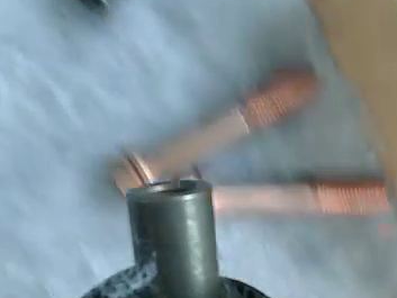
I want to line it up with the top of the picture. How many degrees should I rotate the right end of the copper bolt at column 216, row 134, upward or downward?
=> Turn it down by 29°.
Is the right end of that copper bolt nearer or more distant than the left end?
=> More distant.
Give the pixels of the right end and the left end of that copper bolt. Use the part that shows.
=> column 316, row 79 and column 119, row 188
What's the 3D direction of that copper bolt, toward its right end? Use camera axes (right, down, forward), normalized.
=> [0.84, -0.47, 0.28]
